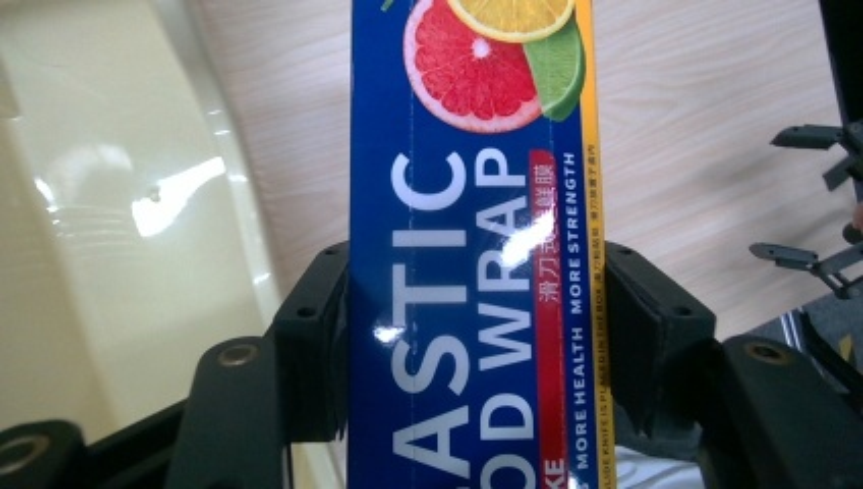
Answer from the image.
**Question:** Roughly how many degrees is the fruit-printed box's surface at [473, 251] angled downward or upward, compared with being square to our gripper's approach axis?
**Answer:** 24 degrees upward

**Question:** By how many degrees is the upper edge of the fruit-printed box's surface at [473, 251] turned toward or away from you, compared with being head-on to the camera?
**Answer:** 6 degrees away from me

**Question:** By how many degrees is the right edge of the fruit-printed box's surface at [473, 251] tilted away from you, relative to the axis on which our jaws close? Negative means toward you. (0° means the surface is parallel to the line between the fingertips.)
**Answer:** 1

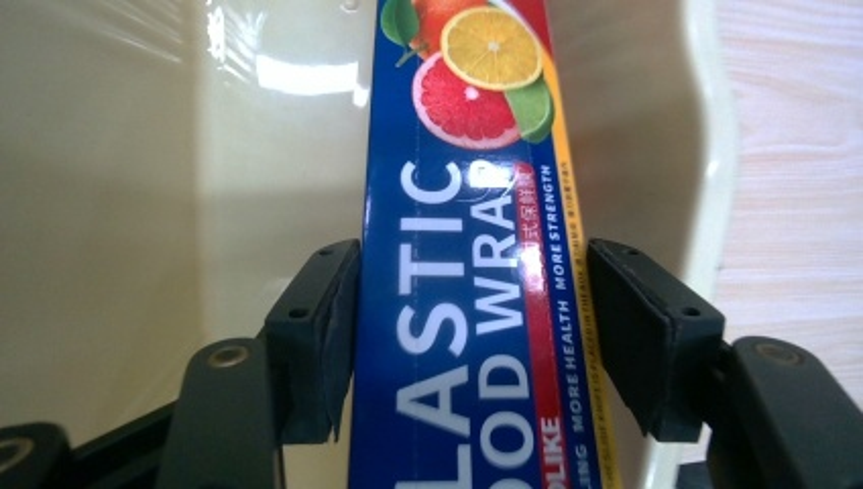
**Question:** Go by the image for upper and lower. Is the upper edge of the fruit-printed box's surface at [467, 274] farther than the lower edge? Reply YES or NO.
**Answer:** YES

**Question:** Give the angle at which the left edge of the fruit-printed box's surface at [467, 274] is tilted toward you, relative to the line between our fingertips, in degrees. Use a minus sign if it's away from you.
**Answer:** 4

